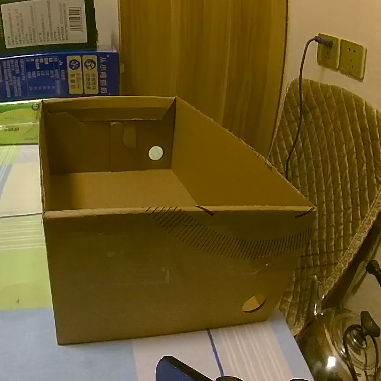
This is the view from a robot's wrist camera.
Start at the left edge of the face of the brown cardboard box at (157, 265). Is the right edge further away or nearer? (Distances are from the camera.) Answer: Further away.
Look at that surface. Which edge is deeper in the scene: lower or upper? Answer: Lower.
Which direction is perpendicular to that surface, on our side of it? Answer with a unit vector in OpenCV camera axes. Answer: x=0.35, y=0.46, z=-0.81
